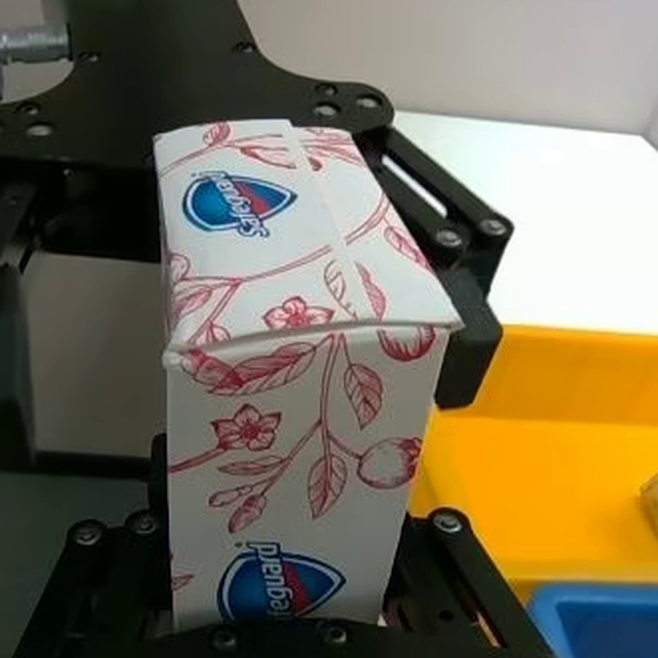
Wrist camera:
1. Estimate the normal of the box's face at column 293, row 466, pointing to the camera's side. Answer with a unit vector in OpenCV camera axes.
[0.22, 0.56, -0.80]
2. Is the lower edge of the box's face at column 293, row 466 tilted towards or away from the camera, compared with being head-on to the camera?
Away from the camera.
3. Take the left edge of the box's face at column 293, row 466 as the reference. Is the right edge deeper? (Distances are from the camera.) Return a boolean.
True
